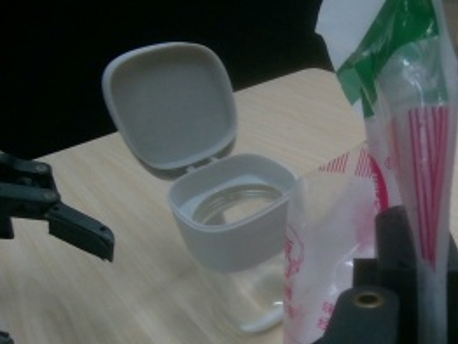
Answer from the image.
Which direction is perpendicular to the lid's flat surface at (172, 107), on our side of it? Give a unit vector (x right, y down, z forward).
x=0.51, y=0.33, z=-0.79
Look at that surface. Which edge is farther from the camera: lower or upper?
the lower edge
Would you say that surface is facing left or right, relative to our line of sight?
right
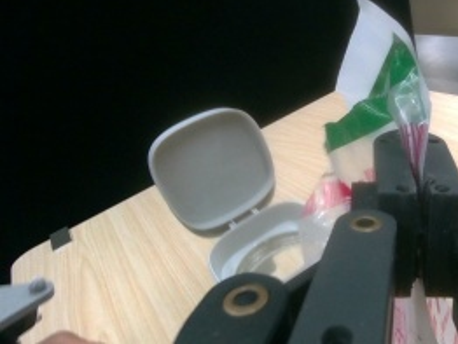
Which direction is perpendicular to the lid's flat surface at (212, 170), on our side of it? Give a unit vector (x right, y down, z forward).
x=0.40, y=0.29, z=-0.87
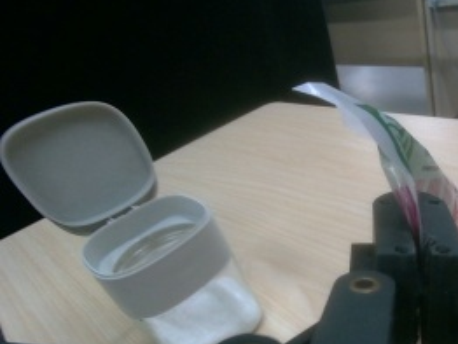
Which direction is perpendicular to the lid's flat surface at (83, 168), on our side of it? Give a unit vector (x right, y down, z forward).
x=0.54, y=0.16, z=-0.83
